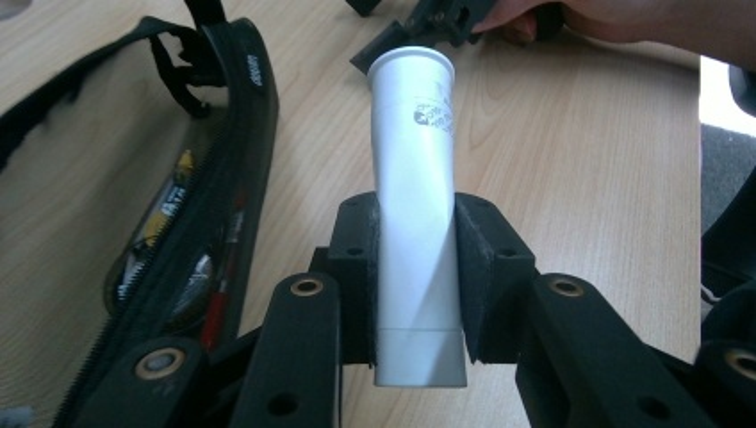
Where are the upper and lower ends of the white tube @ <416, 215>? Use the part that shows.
<408, 46> and <424, 386>
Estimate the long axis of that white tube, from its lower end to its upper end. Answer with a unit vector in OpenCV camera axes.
[-0.01, -0.94, 0.34]
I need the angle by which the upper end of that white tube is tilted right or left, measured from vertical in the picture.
Left by 3°.
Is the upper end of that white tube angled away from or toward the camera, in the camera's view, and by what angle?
Away from the camera by 23°.
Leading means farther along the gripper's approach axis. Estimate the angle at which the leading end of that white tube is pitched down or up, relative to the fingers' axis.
Up by 52°.
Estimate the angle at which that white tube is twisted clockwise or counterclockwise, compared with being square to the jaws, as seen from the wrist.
Counterclockwise by 1°.
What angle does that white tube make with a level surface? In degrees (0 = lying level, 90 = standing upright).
11°.
